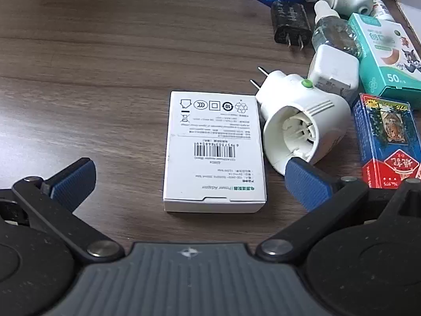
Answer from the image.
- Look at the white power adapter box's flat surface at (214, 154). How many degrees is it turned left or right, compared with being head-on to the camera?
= Right by 7°
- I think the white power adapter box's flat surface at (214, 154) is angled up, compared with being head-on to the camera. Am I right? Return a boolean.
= True
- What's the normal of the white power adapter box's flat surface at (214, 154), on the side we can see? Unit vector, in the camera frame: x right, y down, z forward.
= x=0.09, y=-0.41, z=-0.91
